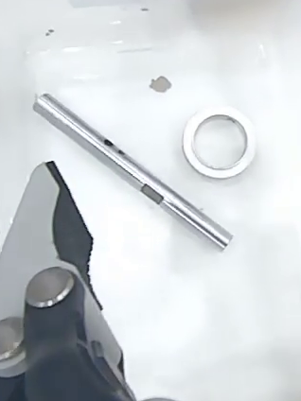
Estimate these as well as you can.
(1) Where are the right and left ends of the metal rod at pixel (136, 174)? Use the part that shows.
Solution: (228, 243) and (35, 98)
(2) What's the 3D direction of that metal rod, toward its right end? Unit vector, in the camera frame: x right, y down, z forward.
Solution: x=0.79, y=0.62, z=-0.04
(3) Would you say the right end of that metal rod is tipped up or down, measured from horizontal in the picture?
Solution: down
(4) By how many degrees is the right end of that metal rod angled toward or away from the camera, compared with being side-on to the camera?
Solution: 6 degrees toward
